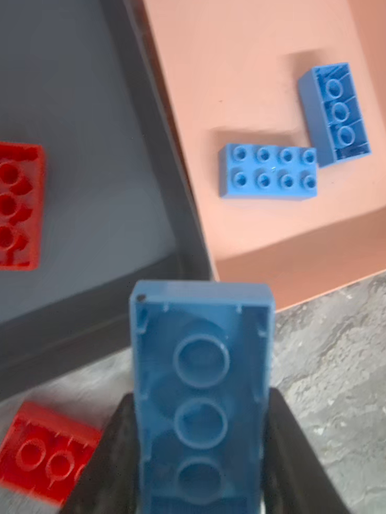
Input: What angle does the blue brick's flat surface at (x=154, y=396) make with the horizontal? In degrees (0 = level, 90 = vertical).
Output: 26 degrees
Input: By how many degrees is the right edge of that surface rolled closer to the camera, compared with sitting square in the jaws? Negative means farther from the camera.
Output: 4
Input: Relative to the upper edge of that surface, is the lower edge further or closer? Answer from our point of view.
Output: further
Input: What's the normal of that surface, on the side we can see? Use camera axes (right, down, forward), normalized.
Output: [-0.08, 0.34, -0.94]
